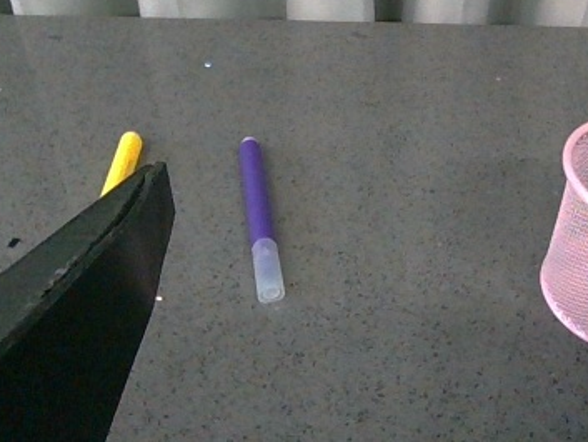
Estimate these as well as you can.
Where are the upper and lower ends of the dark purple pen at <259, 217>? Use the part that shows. <247, 137> and <271, 302>
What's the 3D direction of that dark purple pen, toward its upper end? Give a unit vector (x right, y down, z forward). x=-0.16, y=-0.73, z=0.67
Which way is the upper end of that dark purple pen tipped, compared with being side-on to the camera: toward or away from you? Away from me.
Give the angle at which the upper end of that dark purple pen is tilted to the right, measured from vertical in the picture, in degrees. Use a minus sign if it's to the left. -8
